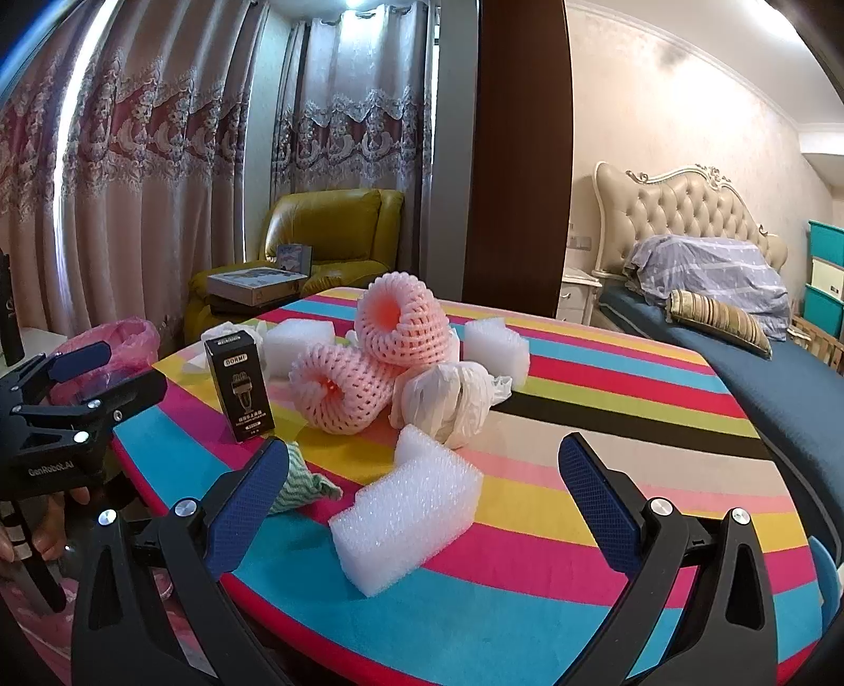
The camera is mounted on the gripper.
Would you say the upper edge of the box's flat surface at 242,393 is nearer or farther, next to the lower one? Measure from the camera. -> nearer
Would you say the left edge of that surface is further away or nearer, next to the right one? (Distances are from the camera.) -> nearer
